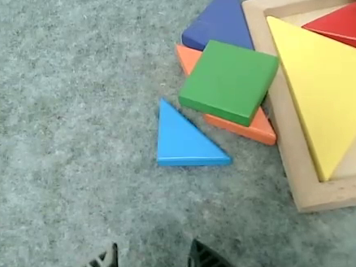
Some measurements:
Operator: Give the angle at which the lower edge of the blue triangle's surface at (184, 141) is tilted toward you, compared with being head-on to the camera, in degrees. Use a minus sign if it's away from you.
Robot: 34
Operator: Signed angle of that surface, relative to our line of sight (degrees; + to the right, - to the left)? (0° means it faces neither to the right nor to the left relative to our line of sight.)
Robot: -2
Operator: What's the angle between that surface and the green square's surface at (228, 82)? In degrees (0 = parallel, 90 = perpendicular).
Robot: 6°
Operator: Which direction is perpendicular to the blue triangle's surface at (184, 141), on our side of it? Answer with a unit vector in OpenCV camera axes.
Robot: (-0.05, -0.57, -0.82)
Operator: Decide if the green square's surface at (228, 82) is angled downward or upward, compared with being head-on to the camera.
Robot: Upward
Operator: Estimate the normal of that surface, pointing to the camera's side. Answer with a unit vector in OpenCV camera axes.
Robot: (-0.08, -0.48, -0.87)
